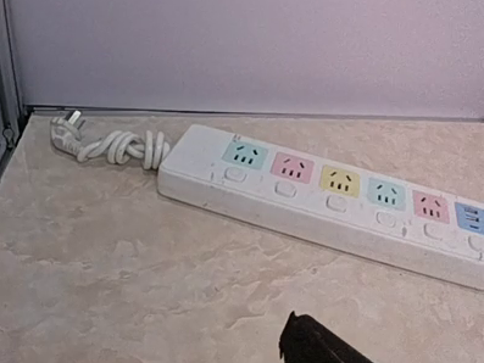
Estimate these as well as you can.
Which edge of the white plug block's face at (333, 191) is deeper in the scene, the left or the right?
Right.
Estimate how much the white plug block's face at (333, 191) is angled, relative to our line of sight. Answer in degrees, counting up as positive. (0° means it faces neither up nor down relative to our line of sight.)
52
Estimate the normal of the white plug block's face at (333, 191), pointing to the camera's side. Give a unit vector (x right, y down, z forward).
[0.14, -0.77, -0.62]
